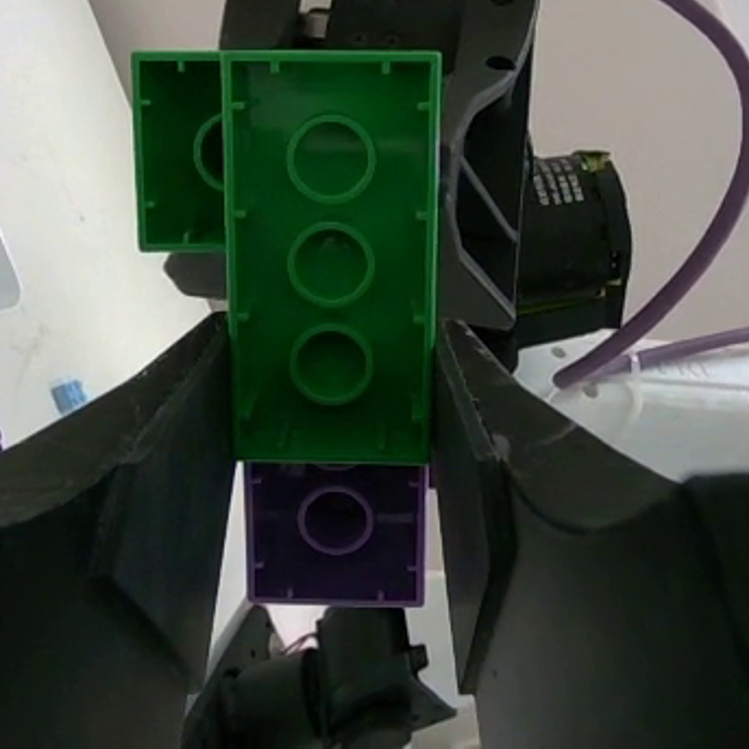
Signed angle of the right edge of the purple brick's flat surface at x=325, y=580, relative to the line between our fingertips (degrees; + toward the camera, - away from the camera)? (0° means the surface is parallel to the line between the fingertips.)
1
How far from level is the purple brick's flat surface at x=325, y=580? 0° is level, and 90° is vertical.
86 degrees
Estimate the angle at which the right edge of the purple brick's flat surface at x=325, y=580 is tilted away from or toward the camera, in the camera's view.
6 degrees toward the camera
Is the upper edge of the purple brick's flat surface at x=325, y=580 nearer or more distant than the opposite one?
nearer
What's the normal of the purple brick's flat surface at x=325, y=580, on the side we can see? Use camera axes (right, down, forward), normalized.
[-0.03, 0.25, -0.97]
